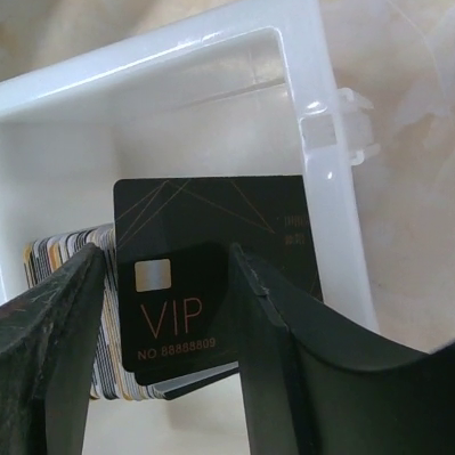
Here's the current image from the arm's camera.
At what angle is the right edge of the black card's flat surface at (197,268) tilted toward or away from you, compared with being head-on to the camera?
Away by 22°

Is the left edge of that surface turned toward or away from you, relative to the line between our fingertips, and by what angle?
Toward by 20°

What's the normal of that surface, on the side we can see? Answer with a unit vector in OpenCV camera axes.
(0.43, -0.05, -0.90)

